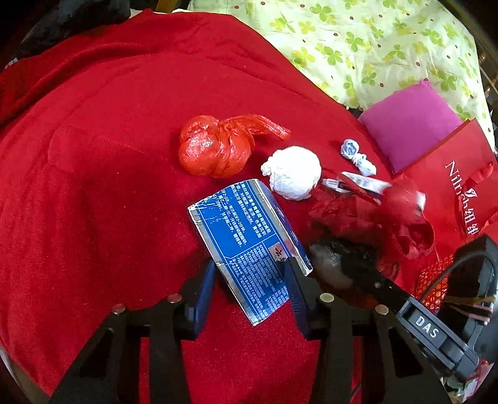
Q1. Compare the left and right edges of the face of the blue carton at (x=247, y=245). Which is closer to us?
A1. left

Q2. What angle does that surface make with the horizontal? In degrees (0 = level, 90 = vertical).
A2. 14 deg

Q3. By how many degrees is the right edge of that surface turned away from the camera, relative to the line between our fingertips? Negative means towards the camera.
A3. 14

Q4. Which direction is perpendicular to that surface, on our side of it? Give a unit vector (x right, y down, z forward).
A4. [0.25, -0.33, -0.91]

